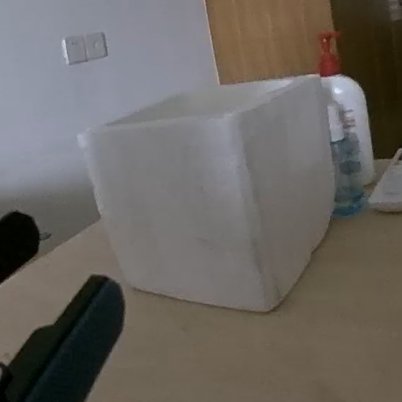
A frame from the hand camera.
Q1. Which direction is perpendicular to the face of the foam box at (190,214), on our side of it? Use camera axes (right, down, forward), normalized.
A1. x=-0.56, y=0.42, z=-0.72

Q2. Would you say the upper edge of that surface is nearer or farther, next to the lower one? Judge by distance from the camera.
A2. Nearer

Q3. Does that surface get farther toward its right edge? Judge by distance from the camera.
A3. No

